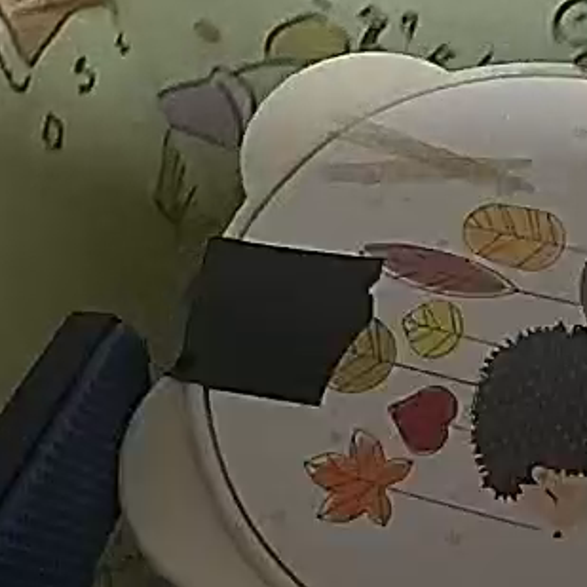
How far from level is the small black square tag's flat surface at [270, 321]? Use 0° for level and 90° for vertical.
3°
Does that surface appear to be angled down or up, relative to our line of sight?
Up
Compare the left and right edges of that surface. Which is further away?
The left edge
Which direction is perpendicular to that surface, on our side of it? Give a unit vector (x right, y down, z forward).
x=-0.14, y=-0.46, z=-0.88
